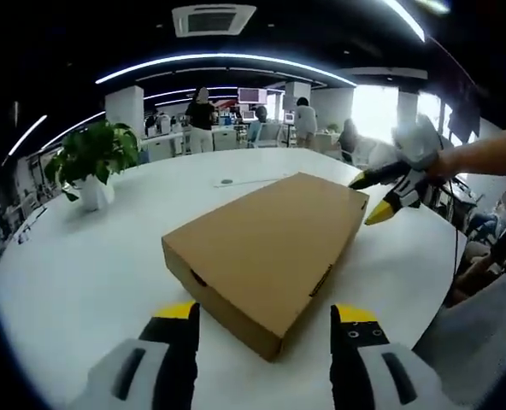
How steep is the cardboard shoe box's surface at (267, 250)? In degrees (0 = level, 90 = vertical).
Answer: 1 degree
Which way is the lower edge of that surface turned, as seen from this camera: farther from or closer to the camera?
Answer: closer
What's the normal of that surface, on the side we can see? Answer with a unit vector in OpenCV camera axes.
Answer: (0.02, -0.89, -0.46)
